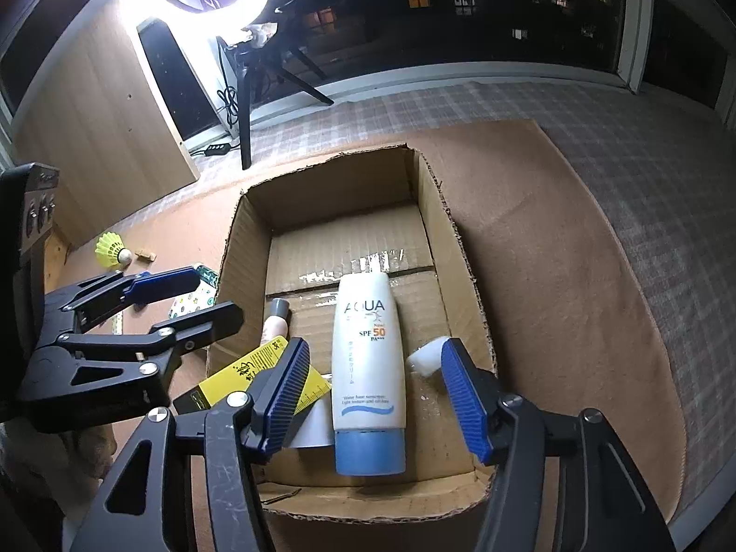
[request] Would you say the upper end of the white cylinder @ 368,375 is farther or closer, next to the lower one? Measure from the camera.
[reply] farther
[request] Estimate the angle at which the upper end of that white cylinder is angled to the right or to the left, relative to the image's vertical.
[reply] to the left by 3 deg
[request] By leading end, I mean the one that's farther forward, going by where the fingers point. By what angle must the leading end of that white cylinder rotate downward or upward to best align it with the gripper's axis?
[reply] turn it downward by 40 deg
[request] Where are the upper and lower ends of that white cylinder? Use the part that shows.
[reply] 362,273 and 374,475
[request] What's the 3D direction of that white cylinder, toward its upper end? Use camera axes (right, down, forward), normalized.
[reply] (-0.05, -0.83, 0.55)
